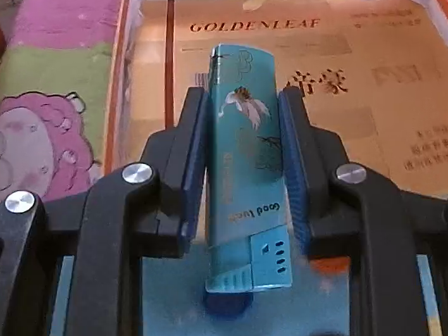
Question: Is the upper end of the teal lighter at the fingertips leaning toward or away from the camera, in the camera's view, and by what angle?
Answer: away from the camera by 14°

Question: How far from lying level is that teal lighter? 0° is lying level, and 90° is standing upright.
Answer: 11°

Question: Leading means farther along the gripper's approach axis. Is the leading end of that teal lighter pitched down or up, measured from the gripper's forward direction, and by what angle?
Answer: up by 37°

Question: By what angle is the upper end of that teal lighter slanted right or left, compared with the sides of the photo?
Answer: left by 2°

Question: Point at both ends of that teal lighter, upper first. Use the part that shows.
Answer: (241, 44) and (250, 292)

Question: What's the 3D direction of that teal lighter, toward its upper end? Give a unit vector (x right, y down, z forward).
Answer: (-0.01, -0.98, 0.22)

